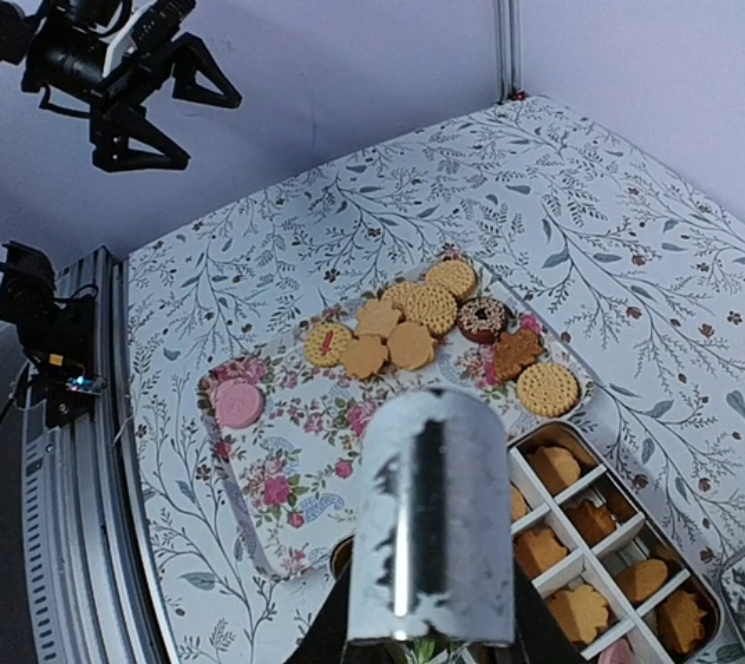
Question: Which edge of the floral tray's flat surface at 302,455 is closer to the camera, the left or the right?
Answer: the right edge

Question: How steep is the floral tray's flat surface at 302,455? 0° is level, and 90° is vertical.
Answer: 0°

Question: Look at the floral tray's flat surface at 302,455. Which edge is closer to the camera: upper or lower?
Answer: the lower edge

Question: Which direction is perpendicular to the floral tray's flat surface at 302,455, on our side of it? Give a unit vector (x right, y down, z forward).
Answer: (-0.20, -0.62, -0.76)

